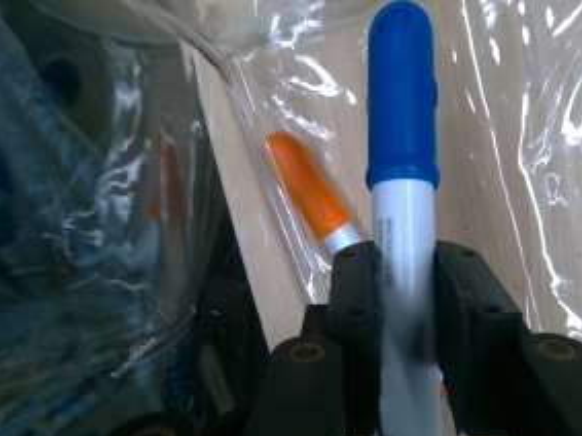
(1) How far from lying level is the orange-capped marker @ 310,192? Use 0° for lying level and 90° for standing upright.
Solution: 3 degrees
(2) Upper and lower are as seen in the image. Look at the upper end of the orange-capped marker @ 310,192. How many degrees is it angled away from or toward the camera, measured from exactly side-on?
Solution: 6 degrees away
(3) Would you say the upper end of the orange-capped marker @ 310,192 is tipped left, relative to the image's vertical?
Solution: yes
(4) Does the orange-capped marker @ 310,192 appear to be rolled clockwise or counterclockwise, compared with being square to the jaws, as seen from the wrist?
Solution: counterclockwise
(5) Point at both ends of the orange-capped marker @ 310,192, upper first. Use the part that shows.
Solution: 274,133 and 346,249
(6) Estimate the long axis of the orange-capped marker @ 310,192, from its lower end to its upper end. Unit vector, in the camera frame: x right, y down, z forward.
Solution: [-0.52, -0.85, 0.07]
